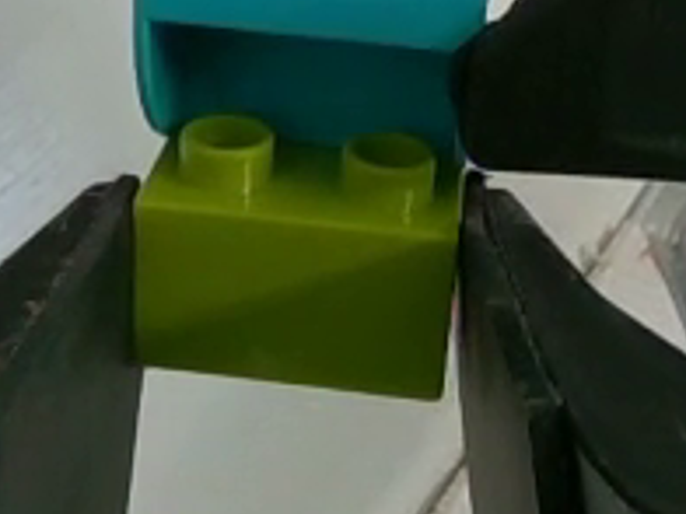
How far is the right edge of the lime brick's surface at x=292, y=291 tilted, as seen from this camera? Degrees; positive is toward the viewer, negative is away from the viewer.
9
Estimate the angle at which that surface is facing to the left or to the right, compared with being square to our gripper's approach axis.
To the left by 6°.
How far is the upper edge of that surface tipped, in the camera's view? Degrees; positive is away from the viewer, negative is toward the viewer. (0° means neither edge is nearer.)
-34
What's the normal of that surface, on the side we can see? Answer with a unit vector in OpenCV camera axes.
[-0.09, 0.54, -0.84]
